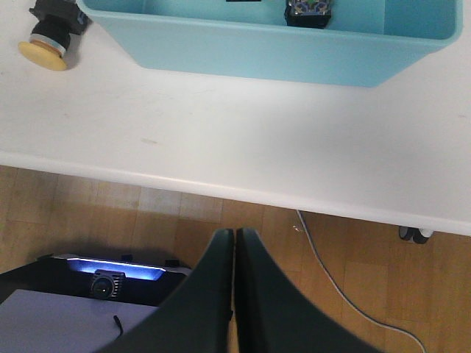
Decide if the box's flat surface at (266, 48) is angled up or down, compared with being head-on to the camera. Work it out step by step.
Normal (right, down, forward): x=-0.10, y=1.00, z=-0.01
Result: down
